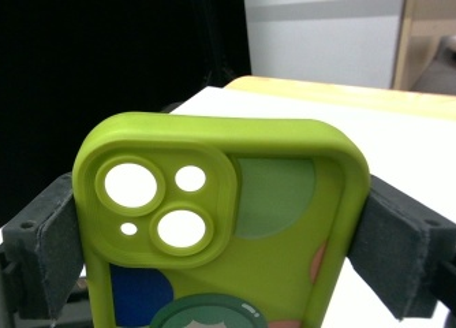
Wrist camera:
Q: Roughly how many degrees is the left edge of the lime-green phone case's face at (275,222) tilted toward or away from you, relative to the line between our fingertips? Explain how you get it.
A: Normal (right, down, forward): x=0.15, y=0.35, z=-0.92
Line between the fingertips: x=0.99, y=0.01, z=0.15
Result: 1 degree toward
